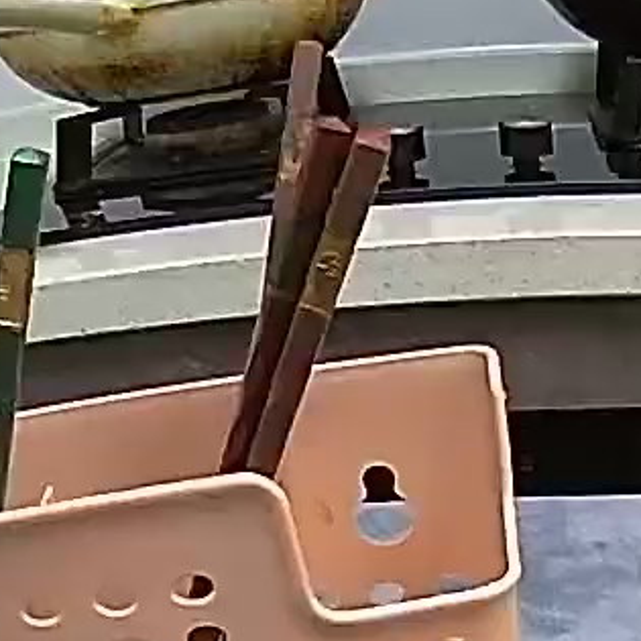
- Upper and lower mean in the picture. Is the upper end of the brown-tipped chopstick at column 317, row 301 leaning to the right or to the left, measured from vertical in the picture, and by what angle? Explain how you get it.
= Ends: upper column 377, row 129; lower column 258, row 474
Result: 19° right
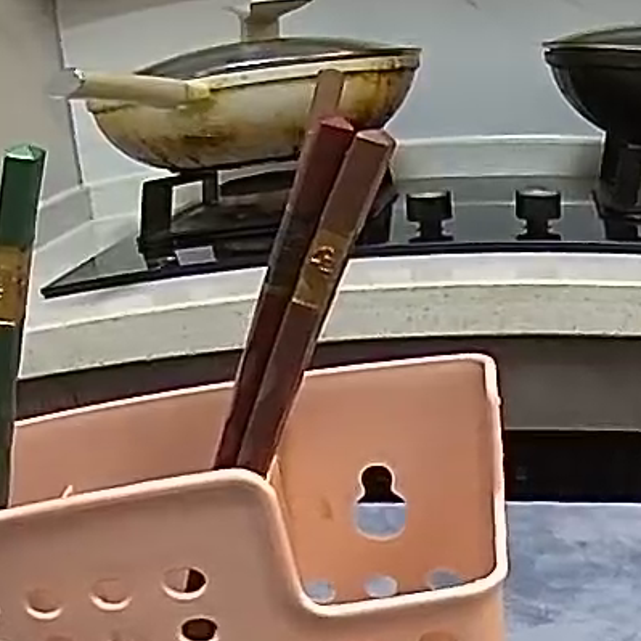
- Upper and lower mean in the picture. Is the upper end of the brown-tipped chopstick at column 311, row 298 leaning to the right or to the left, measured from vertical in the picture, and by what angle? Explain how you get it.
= Ends: upper column 380, row 130; lower column 249, row 470
Result: 21° right
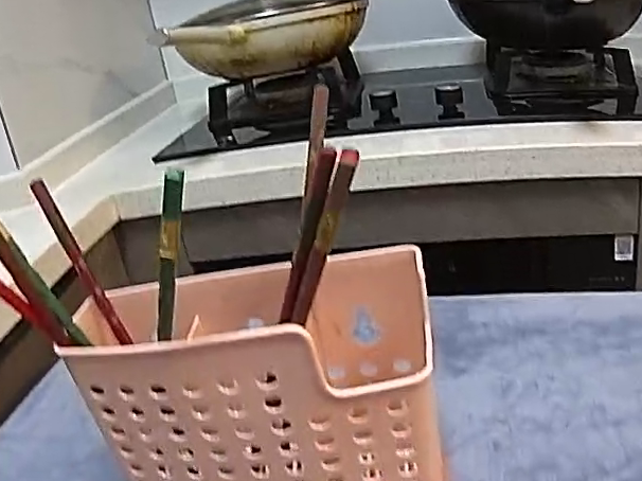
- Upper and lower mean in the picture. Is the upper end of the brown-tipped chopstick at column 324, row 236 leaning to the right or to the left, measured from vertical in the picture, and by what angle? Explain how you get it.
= Ends: upper column 352, row 148; lower column 297, row 324
Result: 17° right
